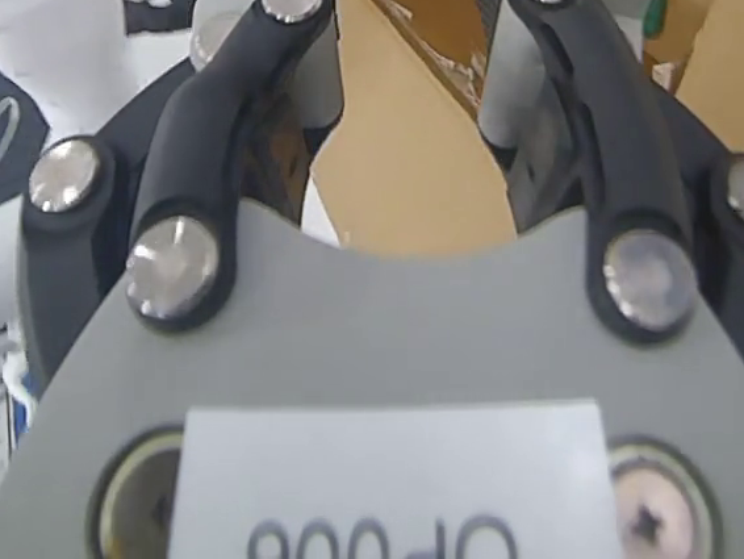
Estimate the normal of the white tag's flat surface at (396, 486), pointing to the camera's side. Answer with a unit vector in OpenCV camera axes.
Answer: (-0.04, -0.21, -0.98)
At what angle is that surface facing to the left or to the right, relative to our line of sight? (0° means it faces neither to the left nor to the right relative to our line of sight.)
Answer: 0 deg
